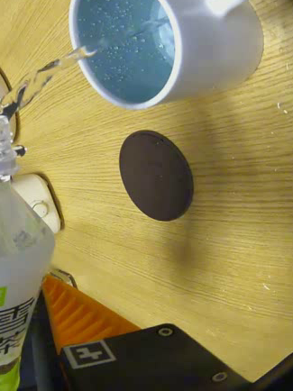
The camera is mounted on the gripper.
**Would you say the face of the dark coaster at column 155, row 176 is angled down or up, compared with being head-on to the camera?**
down

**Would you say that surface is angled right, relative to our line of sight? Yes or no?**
no

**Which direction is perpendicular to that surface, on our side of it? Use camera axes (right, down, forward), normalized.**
x=-0.69, y=0.32, z=-0.65

